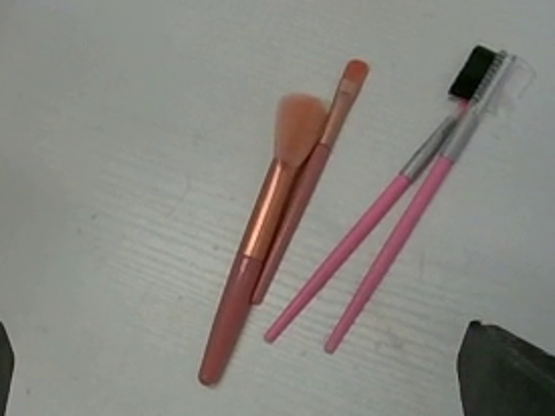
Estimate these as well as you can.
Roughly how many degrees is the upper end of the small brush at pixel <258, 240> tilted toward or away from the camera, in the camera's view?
Away from the camera by 6°.
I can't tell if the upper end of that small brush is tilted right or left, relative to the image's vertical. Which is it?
Right.
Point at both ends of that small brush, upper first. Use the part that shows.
<309, 95> and <206, 385>
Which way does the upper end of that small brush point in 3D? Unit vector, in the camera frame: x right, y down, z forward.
x=0.33, y=-0.93, z=0.15
